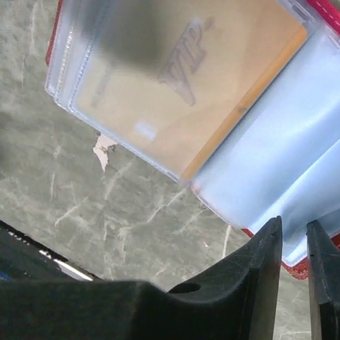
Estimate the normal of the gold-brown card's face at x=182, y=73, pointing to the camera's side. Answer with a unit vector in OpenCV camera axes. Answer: x=-0.42, y=0.58, z=-0.70
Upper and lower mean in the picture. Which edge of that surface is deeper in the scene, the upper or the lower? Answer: Lower.
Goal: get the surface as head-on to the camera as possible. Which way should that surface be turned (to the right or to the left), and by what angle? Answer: Turn it 26 degrees right.
